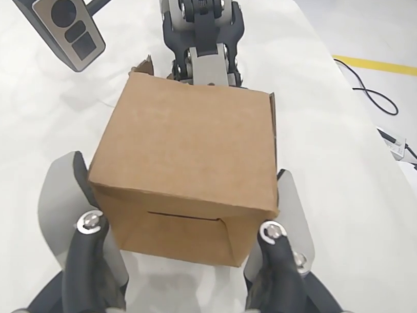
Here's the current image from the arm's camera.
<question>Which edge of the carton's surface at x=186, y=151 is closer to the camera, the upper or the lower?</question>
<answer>The lower edge.</answer>
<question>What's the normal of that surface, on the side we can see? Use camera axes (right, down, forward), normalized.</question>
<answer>(0.18, -0.58, -0.79)</answer>
